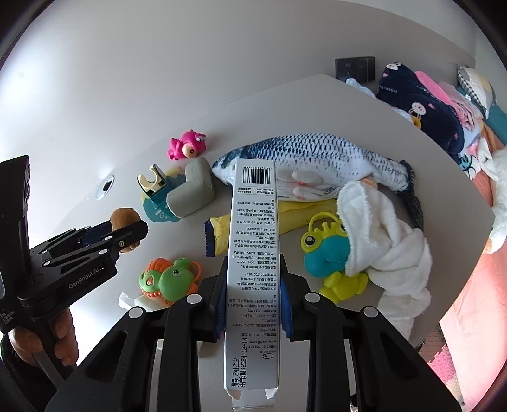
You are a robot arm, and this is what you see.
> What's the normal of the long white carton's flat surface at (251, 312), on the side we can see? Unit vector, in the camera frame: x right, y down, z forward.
(0.06, -0.49, -0.87)
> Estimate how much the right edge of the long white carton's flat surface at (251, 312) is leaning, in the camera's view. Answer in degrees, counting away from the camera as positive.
3
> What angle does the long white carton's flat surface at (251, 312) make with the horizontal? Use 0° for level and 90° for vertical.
17°
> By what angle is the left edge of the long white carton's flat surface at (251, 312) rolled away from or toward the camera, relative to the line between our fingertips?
3° toward
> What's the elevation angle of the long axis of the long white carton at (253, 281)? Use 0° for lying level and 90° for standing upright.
4°
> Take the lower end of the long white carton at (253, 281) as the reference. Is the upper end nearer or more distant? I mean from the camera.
more distant
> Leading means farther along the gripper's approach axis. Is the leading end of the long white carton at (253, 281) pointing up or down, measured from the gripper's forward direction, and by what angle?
49° up
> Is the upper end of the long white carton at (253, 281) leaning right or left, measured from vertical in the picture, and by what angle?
1° right
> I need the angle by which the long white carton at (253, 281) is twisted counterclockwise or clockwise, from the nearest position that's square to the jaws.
1° clockwise
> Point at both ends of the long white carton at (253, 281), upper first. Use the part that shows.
(255, 159) and (251, 399)
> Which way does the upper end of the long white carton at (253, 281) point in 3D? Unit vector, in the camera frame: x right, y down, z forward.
(0.01, -0.88, 0.48)
